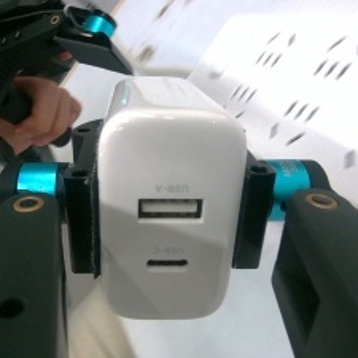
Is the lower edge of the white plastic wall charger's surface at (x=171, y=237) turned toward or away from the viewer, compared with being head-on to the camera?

Away from the viewer.

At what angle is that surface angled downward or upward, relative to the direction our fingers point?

2° downward.

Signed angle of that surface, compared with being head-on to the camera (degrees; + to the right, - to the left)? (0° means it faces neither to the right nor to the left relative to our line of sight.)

7

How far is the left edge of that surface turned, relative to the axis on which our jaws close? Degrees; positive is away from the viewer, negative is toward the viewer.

1

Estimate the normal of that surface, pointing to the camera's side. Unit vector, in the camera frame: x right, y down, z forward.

x=0.13, y=0.38, z=-0.92

